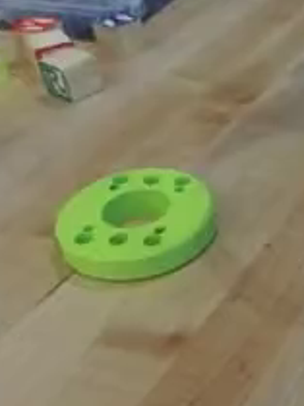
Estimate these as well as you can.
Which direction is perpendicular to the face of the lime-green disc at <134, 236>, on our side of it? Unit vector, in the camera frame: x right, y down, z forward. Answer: [-0.19, -0.78, -0.59]
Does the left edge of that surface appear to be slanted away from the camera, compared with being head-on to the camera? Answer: Yes.
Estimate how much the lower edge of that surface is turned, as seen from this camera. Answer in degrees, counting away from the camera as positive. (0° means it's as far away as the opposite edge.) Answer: -51
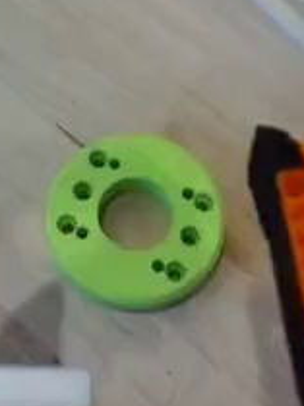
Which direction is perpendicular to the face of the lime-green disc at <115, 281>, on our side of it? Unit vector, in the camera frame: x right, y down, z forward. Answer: [0.05, -0.33, -0.94]
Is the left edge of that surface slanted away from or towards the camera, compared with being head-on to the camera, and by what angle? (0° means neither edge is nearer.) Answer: 0°.
